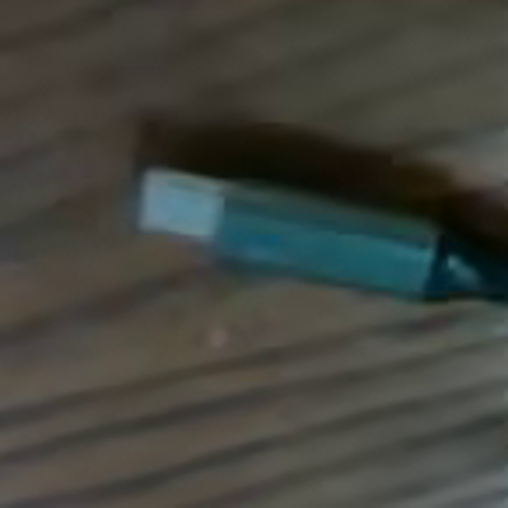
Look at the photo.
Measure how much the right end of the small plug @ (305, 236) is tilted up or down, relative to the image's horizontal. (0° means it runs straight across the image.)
Down by 12°

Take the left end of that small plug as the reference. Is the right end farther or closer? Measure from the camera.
Closer

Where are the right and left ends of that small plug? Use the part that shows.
(458, 270) and (134, 199)

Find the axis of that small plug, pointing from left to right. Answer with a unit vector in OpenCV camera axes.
x=0.93, y=0.26, z=-0.25

